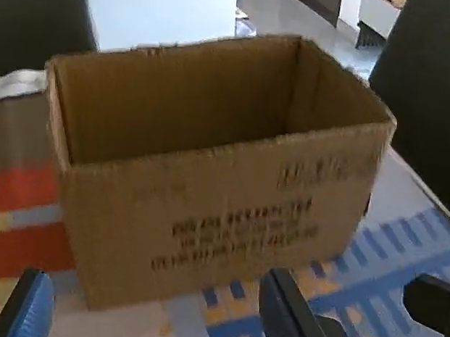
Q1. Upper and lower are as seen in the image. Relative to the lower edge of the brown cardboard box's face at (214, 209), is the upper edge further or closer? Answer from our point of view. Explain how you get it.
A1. Normal (right, down, forward): [0.31, 0.65, -0.70]
Result: Closer.

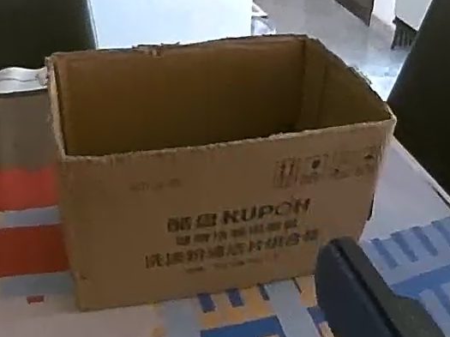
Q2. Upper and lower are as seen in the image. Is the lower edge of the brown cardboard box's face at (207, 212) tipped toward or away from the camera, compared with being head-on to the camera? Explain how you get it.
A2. Normal (right, down, forward): [0.28, 0.62, -0.74]
Result: Away.

